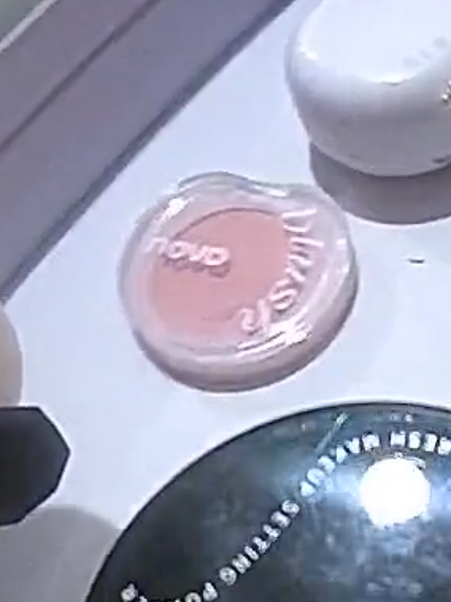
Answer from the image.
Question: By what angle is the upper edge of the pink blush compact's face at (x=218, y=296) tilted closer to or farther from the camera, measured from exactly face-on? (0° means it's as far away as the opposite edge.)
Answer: farther by 28 deg

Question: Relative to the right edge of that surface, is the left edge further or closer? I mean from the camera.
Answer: further

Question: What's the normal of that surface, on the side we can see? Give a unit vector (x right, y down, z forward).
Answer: x=-0.28, y=-0.45, z=-0.85

